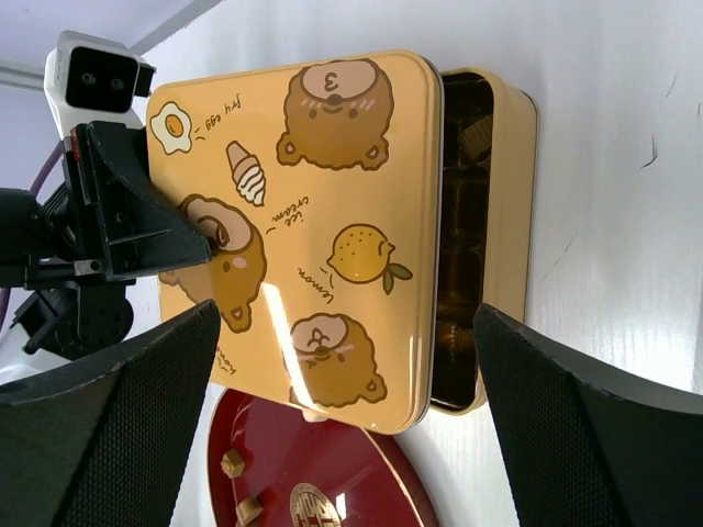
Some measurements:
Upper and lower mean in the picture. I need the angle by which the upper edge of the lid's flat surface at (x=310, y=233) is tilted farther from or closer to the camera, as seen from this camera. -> 4 degrees closer.
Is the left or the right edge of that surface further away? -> Left.
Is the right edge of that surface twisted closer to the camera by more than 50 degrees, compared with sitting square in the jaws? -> Nope.
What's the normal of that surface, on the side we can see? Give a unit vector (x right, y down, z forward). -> [-0.48, 0.11, -0.87]
